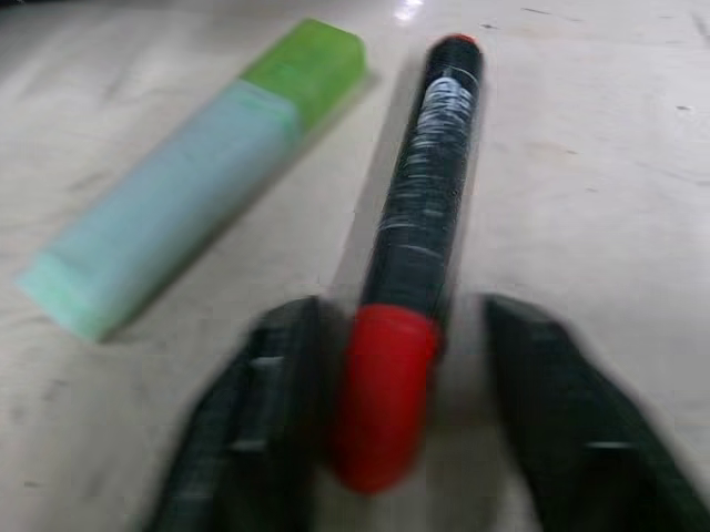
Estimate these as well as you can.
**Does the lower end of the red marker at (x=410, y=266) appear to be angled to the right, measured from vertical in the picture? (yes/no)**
no

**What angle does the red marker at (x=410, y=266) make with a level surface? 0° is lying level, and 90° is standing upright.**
0°

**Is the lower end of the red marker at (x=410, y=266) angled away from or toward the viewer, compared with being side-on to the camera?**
toward

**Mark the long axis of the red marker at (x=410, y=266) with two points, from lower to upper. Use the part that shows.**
(x=362, y=492) and (x=458, y=34)

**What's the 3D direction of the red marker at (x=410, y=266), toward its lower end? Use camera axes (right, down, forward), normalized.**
[-0.24, 0.83, -0.51]

